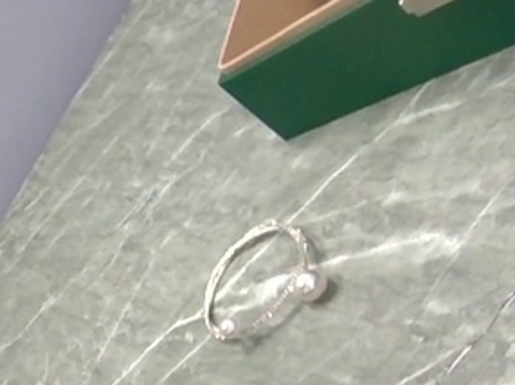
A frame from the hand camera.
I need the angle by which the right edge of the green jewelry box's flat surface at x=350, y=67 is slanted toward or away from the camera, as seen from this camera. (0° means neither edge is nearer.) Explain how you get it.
Normal (right, down, forward): x=-0.18, y=0.82, z=-0.55
Result: 10° toward the camera
